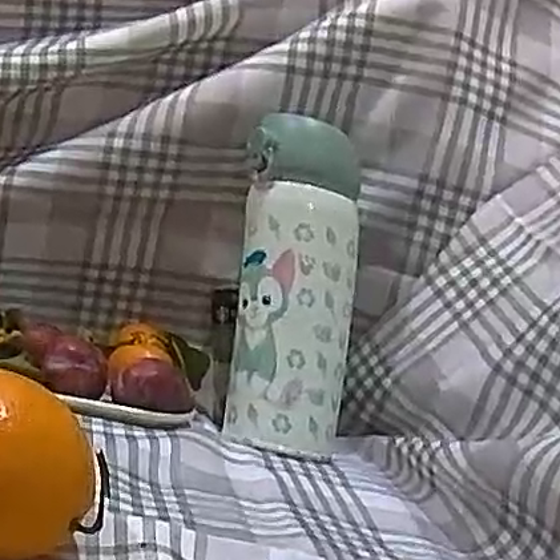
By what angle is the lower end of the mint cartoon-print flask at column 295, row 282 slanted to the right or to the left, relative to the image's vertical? 5° to the left.
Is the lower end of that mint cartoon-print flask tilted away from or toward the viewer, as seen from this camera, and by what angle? 6° toward the viewer.
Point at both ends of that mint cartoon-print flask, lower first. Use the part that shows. column 276, row 450 and column 304, row 115
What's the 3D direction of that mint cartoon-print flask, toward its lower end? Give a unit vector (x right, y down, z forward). x=-0.14, y=0.99, z=-0.10
